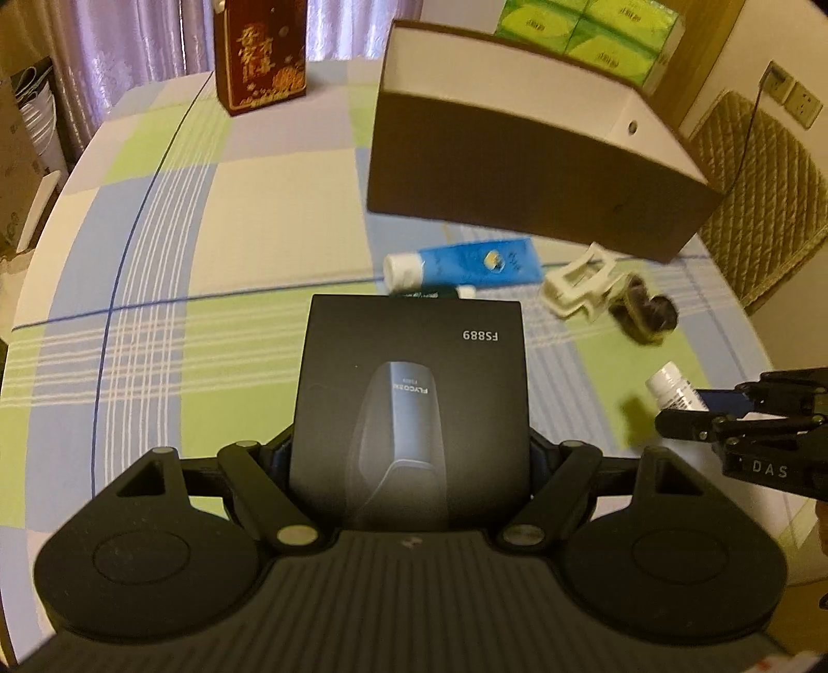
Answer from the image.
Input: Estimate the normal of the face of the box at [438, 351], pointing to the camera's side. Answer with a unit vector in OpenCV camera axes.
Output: [0.03, -0.38, -0.92]
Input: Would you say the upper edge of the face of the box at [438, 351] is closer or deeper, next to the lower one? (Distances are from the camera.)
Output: deeper
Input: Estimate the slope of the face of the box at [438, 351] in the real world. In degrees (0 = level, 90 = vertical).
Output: 11 degrees
